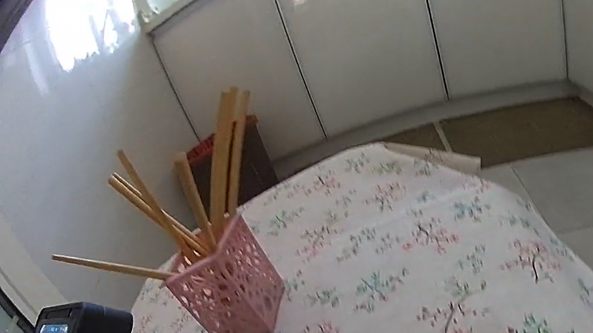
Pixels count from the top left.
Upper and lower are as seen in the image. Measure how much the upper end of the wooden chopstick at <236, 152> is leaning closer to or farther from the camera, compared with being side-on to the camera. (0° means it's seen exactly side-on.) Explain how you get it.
Ends: upper <245, 90>; lower <232, 214>
Axis, lower to upper (right, down, forward): (0.05, -1.00, 0.03)
Result: 4° farther
